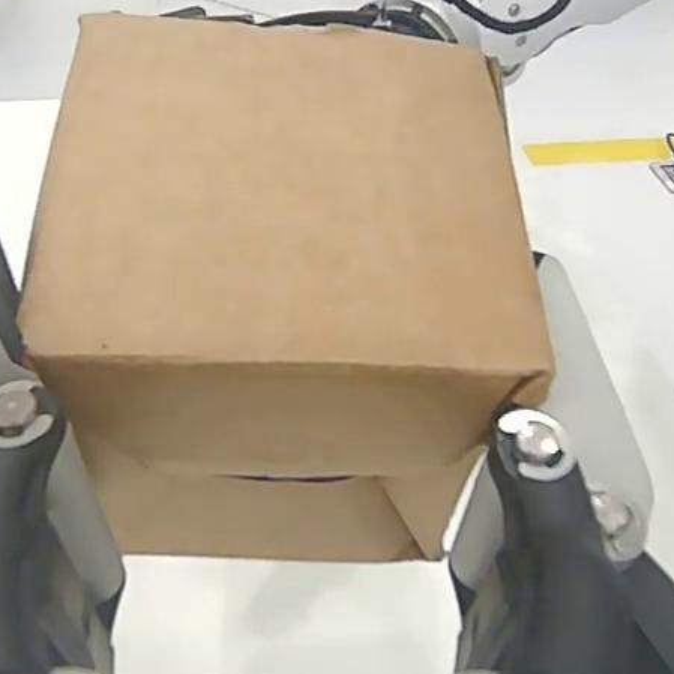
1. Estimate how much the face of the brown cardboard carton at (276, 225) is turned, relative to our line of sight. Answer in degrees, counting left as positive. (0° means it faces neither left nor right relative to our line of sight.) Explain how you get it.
Normal (right, down, forward): x=0.10, y=-0.50, z=-0.86
Result: -3
